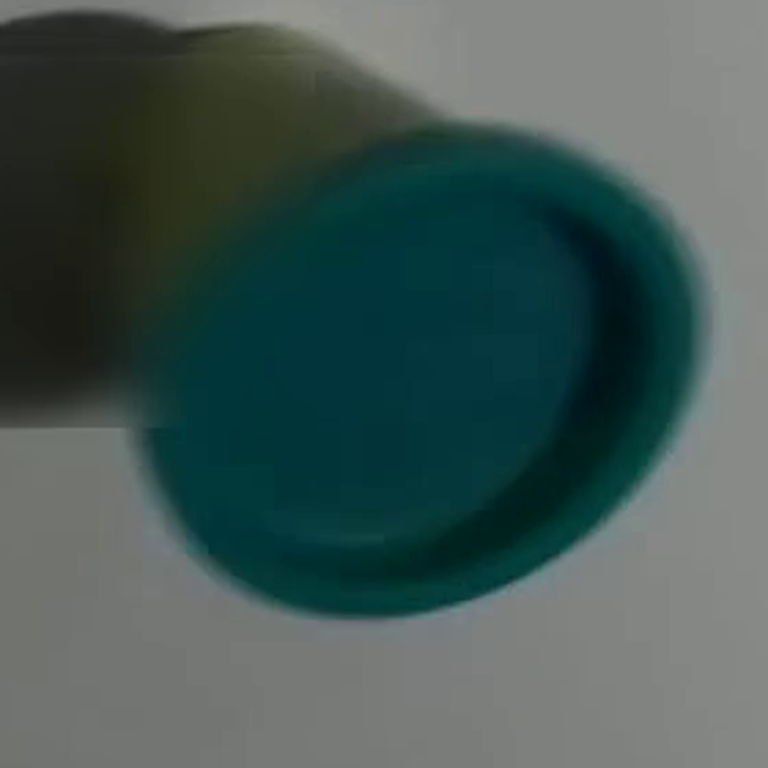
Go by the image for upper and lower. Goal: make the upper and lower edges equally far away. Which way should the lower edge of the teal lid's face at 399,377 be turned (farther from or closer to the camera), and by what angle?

Turn it closer to the camera by 29 degrees

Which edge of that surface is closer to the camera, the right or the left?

The left edge

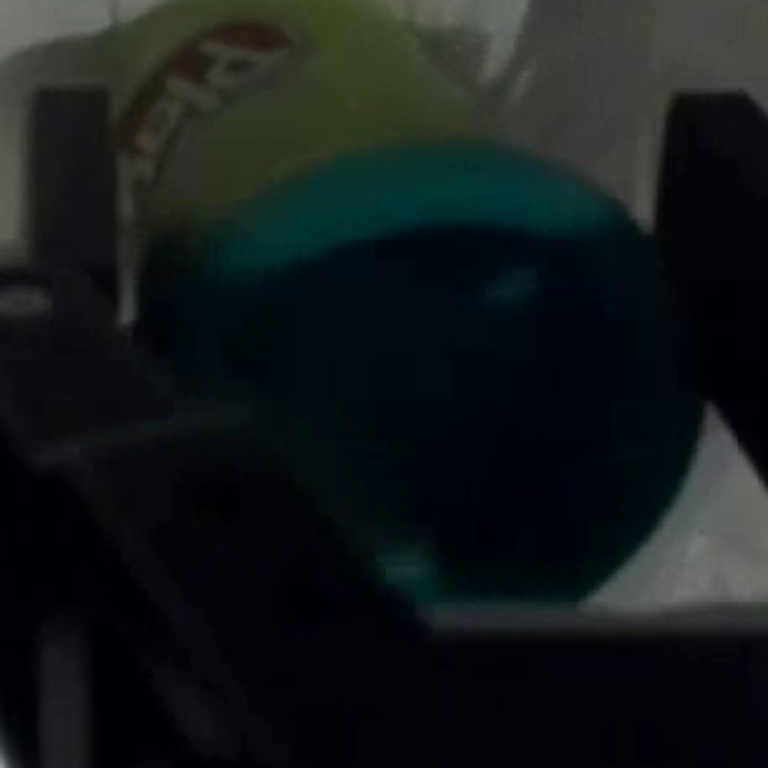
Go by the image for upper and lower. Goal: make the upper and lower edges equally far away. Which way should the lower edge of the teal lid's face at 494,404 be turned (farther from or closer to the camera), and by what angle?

Turn it closer to the camera by 22 degrees

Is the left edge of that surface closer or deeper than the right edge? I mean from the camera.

Closer

